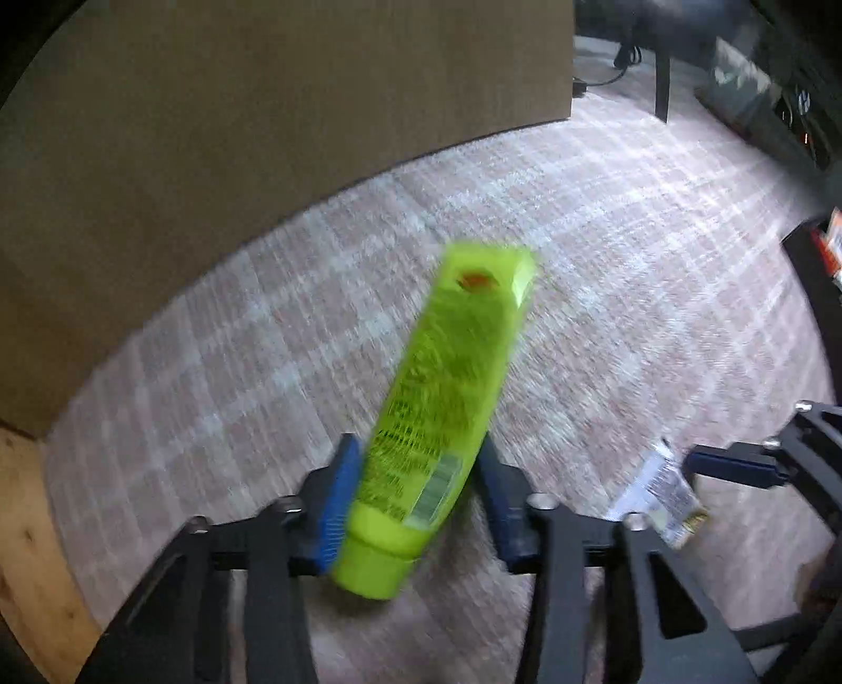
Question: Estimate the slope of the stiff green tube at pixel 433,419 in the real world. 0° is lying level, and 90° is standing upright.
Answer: 4°

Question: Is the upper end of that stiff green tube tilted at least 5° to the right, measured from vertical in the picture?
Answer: Yes

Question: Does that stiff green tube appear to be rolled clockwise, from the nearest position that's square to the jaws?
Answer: Yes

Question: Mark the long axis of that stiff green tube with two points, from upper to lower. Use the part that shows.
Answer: 496,237 and 363,596

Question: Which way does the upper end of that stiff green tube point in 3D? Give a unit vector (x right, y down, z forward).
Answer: [0.34, -0.92, 0.20]

